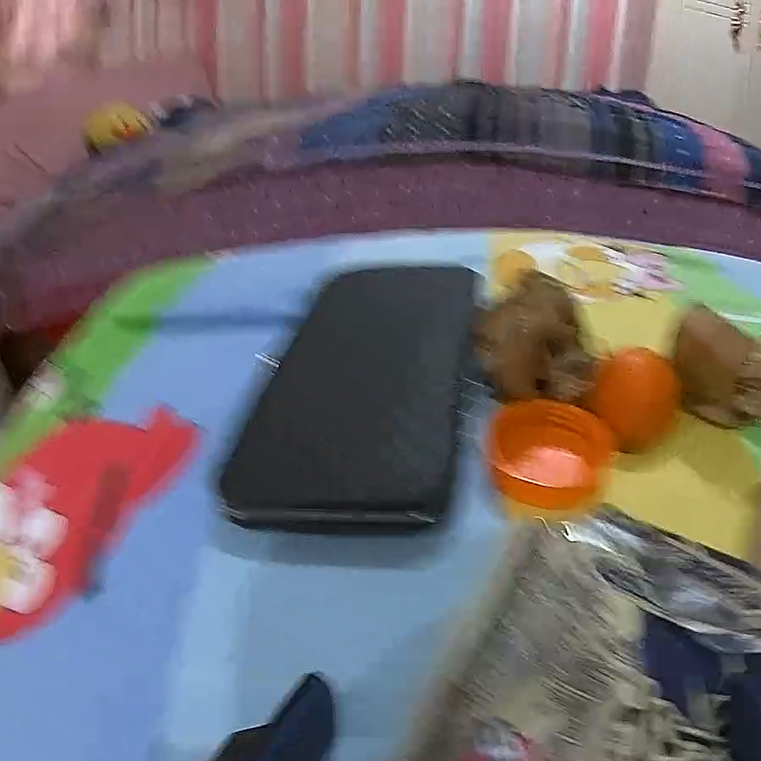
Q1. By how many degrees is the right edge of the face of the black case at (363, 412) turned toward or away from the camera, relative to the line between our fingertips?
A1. Away from the camera by 6 degrees

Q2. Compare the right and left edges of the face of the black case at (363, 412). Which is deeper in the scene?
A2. The left edge

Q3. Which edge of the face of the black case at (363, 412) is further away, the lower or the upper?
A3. The upper edge

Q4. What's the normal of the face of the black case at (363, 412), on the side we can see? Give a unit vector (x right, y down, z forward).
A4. (-0.09, -0.79, -0.61)

